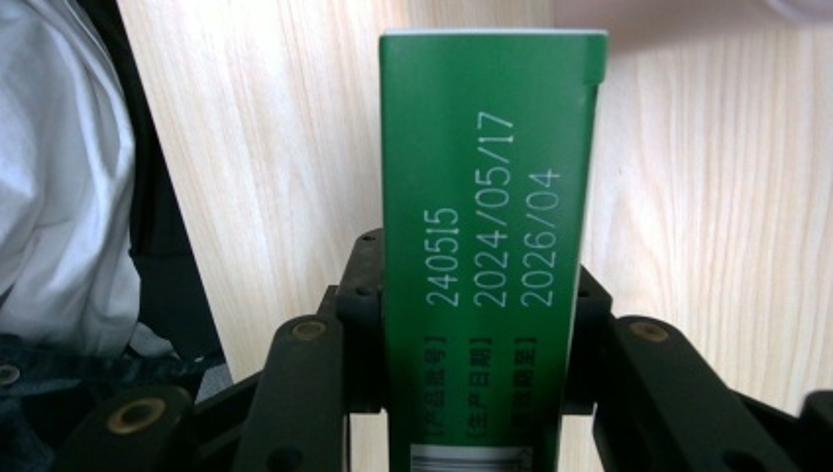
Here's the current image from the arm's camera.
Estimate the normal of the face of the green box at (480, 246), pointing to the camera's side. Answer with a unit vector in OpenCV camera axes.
(-0.04, 0.30, -0.95)
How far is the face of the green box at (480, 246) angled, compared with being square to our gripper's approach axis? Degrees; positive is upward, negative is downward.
0
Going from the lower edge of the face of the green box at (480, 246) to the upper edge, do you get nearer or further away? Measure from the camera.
nearer
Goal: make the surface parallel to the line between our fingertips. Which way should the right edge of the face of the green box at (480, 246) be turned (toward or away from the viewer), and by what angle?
turn it 2 deg away from the viewer
